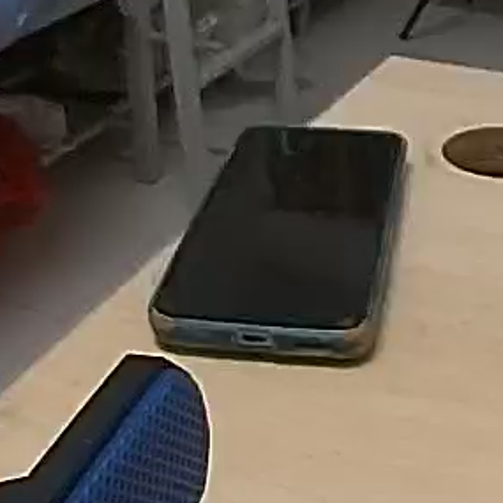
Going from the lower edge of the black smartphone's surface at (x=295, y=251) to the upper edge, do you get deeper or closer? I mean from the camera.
Deeper.
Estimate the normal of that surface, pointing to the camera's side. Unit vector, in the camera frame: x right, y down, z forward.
(-0.07, -0.87, -0.49)
